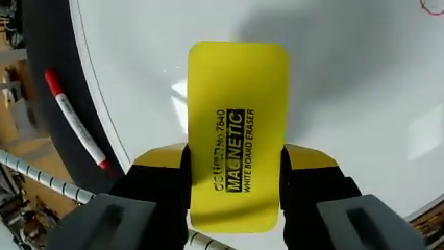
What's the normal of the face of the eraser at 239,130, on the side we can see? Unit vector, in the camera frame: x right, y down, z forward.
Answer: x=-0.06, y=0.20, z=-0.98
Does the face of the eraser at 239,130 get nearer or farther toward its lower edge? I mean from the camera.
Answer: Farther
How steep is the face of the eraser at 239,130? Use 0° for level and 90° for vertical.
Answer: 15 degrees
